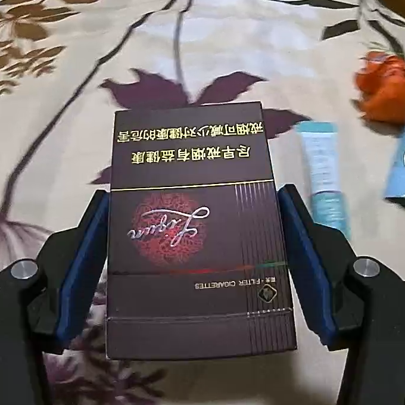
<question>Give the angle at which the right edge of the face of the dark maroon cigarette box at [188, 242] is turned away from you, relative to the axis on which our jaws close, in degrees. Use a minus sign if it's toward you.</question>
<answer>-4</answer>
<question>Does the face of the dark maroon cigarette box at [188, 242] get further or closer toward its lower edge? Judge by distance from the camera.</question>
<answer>Closer.</answer>
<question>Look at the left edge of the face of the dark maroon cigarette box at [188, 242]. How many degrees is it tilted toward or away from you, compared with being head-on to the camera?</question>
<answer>Away by 4°.</answer>
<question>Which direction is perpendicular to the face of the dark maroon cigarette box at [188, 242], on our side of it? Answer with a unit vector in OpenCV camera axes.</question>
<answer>(-0.04, -0.39, -0.92)</answer>
